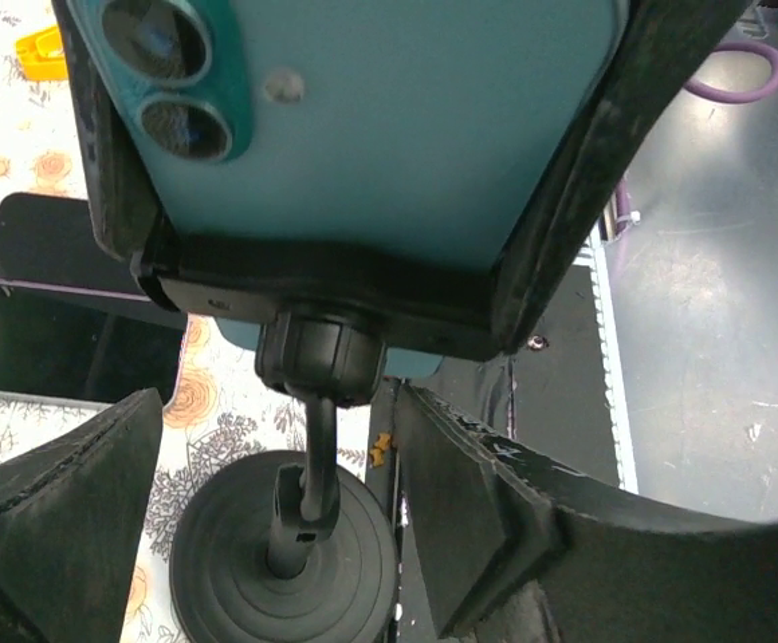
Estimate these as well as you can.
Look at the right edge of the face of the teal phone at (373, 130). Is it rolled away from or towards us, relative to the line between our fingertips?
towards
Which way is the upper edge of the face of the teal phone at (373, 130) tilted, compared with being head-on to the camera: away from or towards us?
towards
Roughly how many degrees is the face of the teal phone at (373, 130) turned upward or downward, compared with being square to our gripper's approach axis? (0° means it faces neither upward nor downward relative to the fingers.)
down by 12°
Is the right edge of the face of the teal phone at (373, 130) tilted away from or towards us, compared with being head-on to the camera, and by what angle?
towards by 10°
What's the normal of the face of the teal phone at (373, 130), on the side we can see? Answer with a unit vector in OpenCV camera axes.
[-0.13, 0.86, -0.49]
